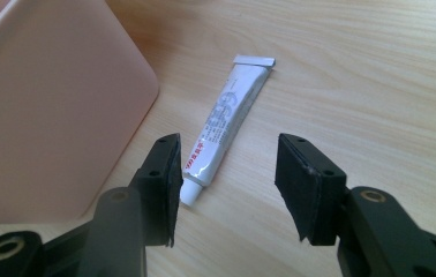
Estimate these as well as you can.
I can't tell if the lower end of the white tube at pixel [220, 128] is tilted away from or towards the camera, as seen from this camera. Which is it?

Towards

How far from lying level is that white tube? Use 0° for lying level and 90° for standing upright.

5°

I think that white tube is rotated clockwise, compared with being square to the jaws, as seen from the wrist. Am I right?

Yes

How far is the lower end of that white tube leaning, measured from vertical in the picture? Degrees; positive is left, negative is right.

27

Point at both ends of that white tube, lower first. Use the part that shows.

[182, 202] and [260, 51]

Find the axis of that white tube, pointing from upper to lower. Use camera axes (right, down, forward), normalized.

[-0.44, 0.85, -0.29]

